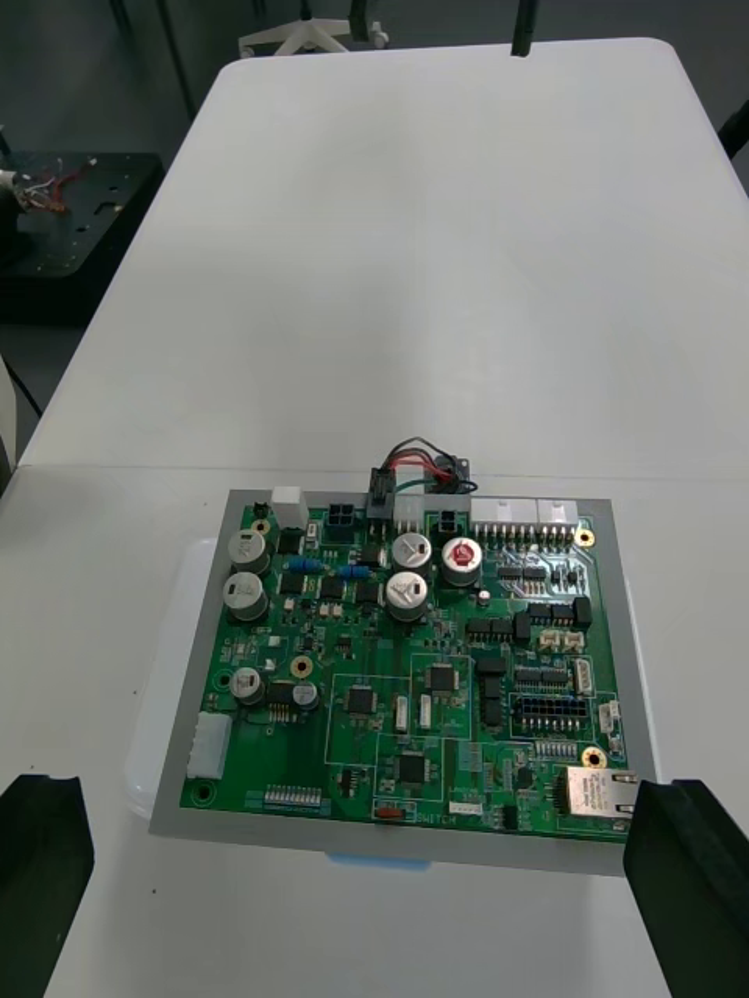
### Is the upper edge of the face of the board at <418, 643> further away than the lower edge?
yes

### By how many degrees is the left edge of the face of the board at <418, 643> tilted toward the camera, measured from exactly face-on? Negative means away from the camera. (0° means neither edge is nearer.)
0

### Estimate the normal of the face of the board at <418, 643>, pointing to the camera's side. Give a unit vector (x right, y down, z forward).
(-0.07, -0.55, -0.83)

